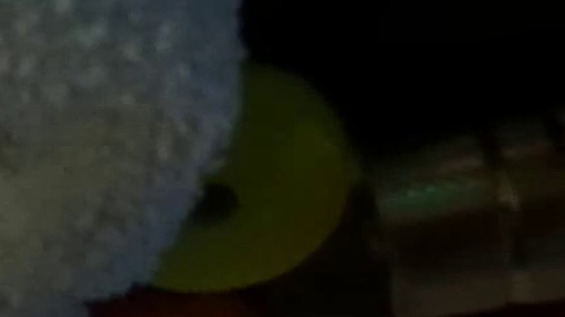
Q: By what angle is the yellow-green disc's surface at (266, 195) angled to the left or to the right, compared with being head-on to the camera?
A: 11 degrees right.
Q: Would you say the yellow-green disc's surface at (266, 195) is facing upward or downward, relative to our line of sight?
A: Down.
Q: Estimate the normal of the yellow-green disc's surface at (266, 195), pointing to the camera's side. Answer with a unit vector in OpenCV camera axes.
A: [0.17, 0.55, -0.82]
